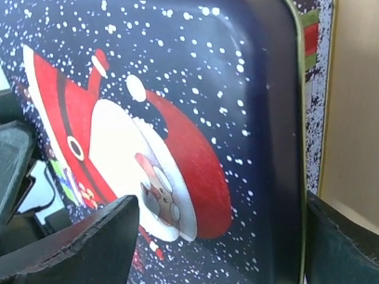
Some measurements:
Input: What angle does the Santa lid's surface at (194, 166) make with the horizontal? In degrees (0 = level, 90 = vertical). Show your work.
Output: Normal (right, down, forward): (-0.70, 0.45, -0.55)
Up: (-0.77, 0.42, -0.47)
Result: 6°
